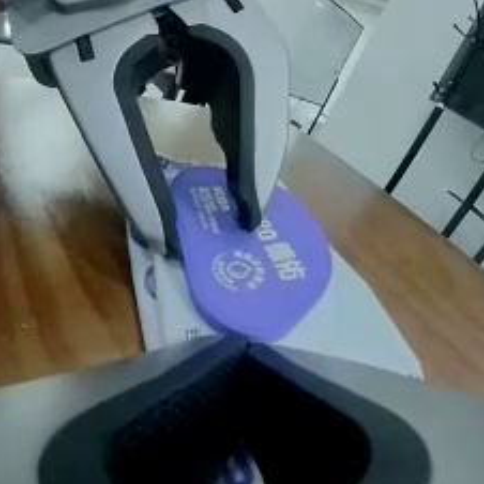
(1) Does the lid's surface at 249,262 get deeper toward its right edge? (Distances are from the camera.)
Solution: Yes
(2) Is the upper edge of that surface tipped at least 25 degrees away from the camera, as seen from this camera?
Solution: Yes
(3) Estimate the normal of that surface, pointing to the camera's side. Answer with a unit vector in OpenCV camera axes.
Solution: x=0.22, y=-0.60, z=-0.77
